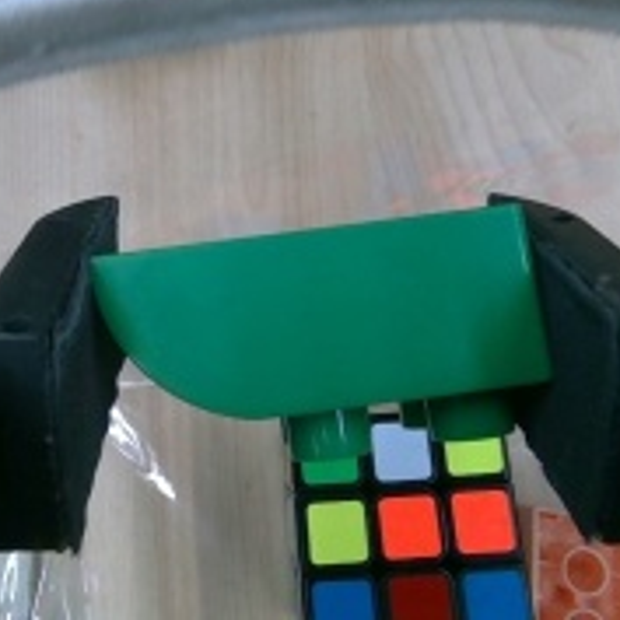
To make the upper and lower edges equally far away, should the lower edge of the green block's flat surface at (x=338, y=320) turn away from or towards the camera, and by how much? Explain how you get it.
Normal (right, down, forward): x=0.08, y=0.07, z=-0.99
Result: Turn it towards the camera by 5 degrees
